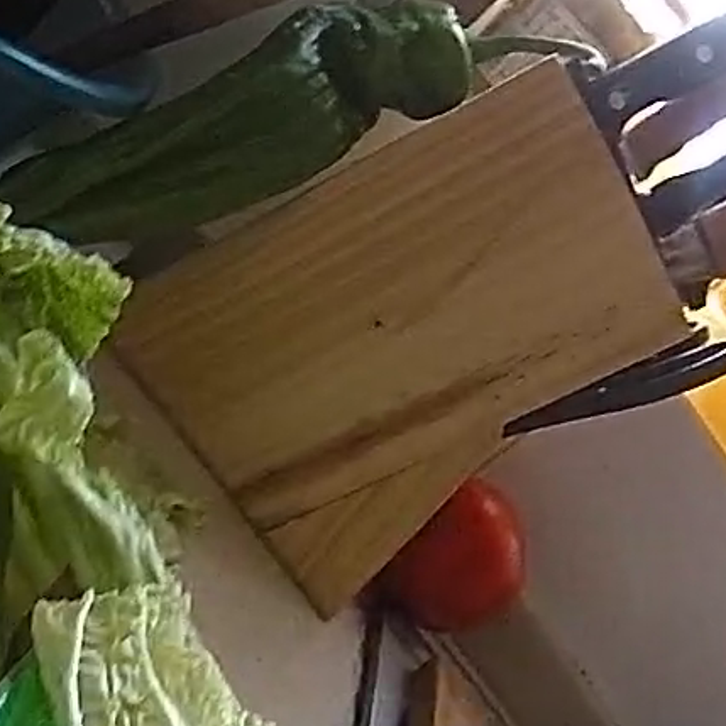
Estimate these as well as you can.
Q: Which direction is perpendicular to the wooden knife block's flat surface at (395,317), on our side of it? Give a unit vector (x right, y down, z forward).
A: x=-0.16, y=0.23, z=-0.96
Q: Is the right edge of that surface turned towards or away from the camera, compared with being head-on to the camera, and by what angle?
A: 8 degrees towards
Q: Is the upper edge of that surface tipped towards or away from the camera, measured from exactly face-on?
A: towards
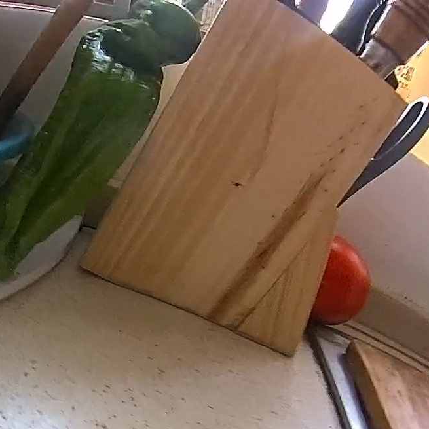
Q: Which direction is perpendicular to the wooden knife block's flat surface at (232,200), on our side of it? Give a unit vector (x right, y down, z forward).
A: x=0.00, y=0.32, z=-0.95
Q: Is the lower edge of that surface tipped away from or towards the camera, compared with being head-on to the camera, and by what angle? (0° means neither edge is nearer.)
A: 17 degrees away
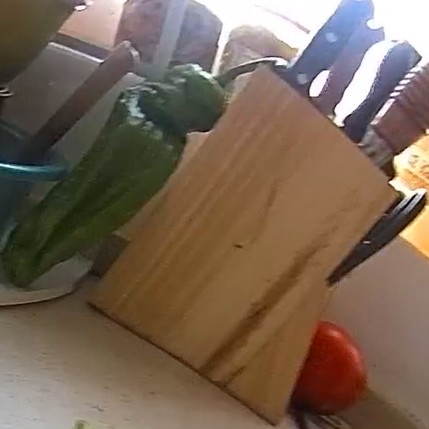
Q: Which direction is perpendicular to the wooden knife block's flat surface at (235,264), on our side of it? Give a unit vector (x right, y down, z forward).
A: x=-0.06, y=0.13, z=-0.99
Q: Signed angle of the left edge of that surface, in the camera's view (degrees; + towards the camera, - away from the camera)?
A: -2
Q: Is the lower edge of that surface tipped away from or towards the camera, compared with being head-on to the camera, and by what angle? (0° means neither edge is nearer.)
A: 11 degrees away
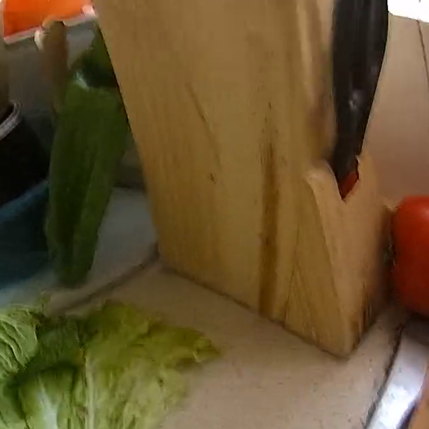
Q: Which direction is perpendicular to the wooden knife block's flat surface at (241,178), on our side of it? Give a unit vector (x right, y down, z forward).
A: x=-0.60, y=0.52, z=-0.61
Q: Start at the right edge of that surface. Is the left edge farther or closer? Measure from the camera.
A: farther
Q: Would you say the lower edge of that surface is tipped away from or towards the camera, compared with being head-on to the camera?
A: away
